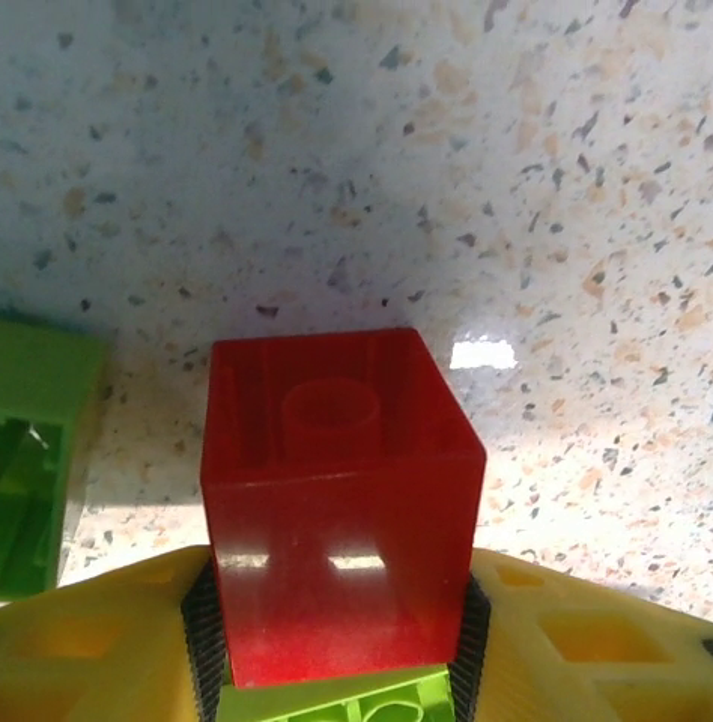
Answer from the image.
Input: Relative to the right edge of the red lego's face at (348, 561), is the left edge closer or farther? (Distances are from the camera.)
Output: closer
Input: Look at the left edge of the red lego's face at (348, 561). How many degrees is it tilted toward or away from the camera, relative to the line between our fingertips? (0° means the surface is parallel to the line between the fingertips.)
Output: 9° toward
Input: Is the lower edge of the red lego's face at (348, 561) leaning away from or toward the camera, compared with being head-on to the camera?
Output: away
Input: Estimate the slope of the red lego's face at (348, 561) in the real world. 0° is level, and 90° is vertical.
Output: 2°
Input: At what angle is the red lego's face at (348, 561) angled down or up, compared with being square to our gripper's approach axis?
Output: 0°
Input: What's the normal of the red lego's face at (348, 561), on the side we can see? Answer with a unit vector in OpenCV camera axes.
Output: x=0.18, y=0.45, z=-0.87
